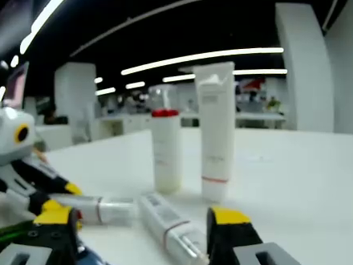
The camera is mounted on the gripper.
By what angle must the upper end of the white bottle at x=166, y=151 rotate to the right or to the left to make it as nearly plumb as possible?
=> Turn it 1 degree to the right.
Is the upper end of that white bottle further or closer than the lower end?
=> Closer.
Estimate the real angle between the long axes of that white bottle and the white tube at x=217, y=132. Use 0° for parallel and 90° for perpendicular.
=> 3 degrees.
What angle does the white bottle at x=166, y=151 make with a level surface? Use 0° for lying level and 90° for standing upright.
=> 89 degrees.
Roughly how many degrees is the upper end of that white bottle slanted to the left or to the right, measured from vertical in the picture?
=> 3 degrees to the left.
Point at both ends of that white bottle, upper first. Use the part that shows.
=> x=164, y=109 and x=168, y=193
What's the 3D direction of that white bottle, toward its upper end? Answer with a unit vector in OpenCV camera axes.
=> x=-0.05, y=-0.99, z=-0.14
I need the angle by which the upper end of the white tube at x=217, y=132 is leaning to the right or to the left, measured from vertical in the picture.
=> 1 degree to the left.
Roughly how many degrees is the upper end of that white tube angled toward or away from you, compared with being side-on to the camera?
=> 7 degrees toward me.
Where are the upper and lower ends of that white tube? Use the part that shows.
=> x=212, y=63 and x=214, y=202
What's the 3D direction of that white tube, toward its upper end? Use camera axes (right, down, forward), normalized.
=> x=-0.04, y=-1.00, z=-0.09
